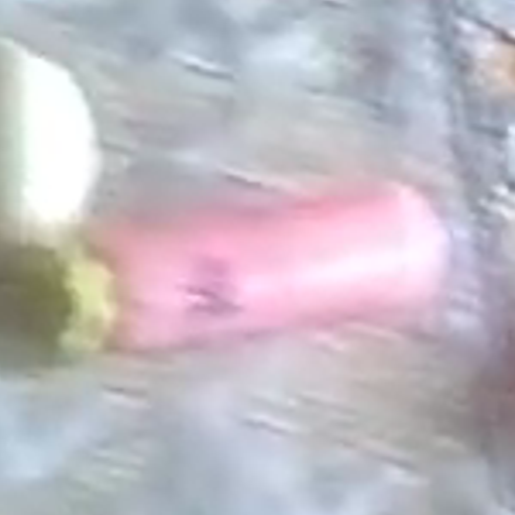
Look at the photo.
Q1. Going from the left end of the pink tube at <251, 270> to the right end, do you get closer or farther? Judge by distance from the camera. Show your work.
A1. Ends: right <450, 243>; left <50, 294>
Axis, left to right (right, down, forward): (0.87, -0.08, 0.49)
Result: farther

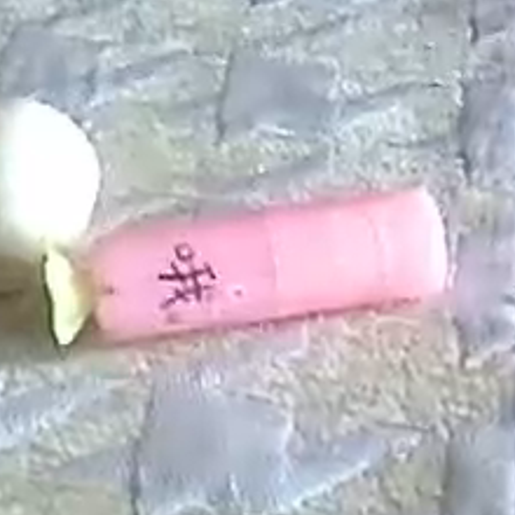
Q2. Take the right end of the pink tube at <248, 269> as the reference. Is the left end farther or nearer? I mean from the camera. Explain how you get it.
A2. Ends: left <49, 300>; right <447, 239>
Axis, right to left (right, down, forward): (-0.97, 0.15, -0.17)
Result: nearer

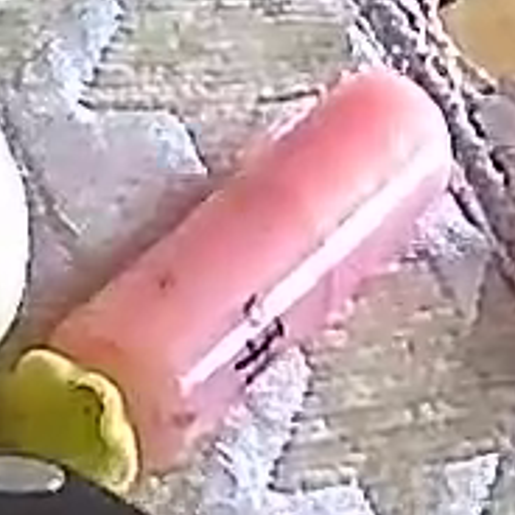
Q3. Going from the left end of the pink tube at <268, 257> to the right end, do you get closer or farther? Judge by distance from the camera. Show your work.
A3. Ends: right <430, 99>; left <98, 408>
Axis, left to right (right, down, forward): (0.53, -0.44, 0.72)
Result: farther

